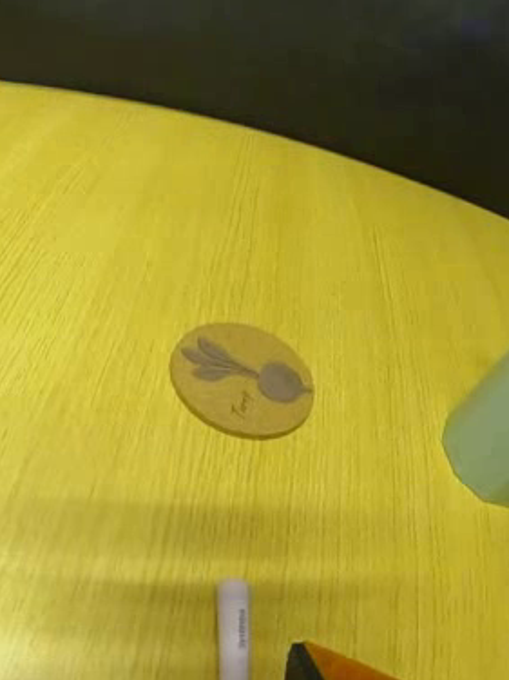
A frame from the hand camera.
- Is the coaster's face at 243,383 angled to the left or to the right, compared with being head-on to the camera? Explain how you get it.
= Normal (right, down, forward): [0.33, -0.69, -0.64]
Result: To the right
